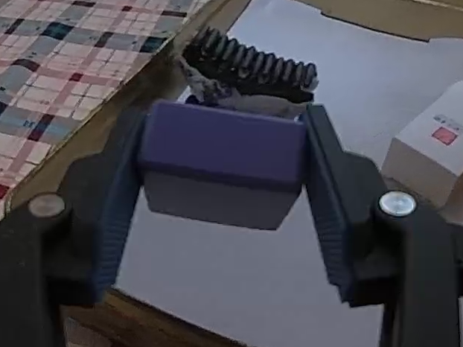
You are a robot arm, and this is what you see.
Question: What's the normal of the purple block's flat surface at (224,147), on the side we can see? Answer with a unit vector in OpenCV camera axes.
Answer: x=0.05, y=-0.39, z=-0.92

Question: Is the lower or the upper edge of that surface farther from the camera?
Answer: upper

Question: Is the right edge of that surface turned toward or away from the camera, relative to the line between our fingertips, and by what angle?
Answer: away by 1°

